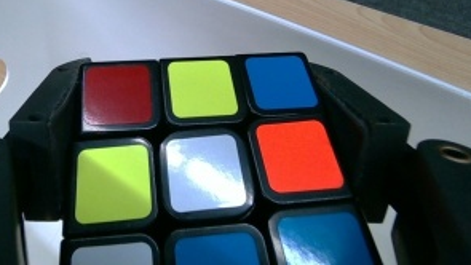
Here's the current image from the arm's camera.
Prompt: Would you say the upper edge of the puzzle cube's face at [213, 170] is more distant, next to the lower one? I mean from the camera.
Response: yes

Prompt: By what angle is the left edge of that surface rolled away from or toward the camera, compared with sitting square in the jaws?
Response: away by 1 degree

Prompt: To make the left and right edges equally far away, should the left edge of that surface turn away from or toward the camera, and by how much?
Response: turn it away from the camera by 7 degrees

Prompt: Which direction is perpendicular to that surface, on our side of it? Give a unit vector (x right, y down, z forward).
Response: (0.16, -0.44, -0.88)

